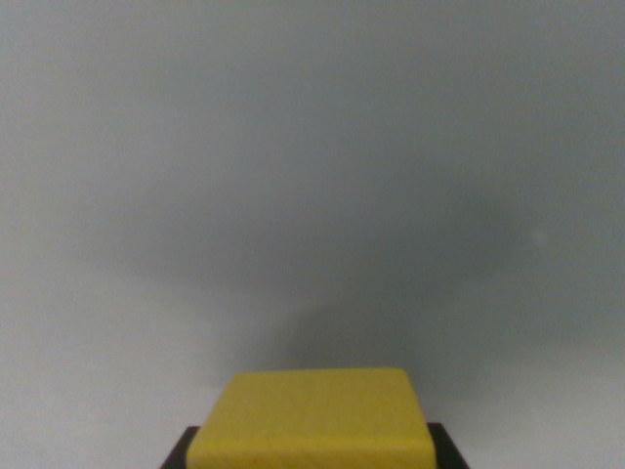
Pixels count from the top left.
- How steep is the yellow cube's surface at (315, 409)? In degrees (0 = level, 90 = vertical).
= 84 degrees
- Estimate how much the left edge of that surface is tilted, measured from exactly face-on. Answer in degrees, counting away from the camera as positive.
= 5
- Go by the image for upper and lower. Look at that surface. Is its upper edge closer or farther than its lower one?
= farther
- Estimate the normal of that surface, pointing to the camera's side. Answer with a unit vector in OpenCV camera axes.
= (-0.04, -0.98, -0.18)
